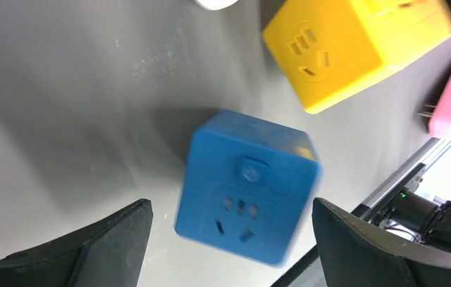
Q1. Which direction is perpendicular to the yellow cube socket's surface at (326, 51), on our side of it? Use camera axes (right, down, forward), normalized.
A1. [-0.78, 0.43, -0.44]

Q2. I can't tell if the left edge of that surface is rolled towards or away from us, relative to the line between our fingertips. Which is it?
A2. Away from us

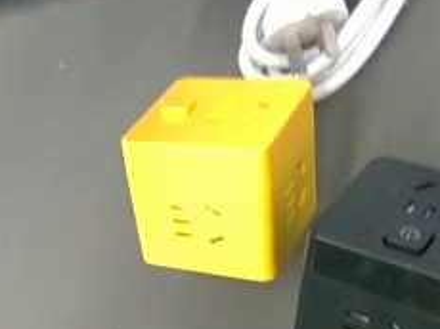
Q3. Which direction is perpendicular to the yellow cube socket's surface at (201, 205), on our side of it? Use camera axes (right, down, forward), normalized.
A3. [-0.32, 0.48, -0.82]

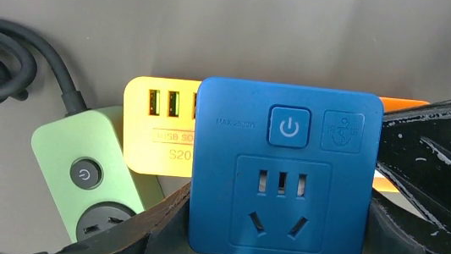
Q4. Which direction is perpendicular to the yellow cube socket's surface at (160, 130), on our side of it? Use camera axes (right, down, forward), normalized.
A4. [-0.14, 0.09, -0.99]

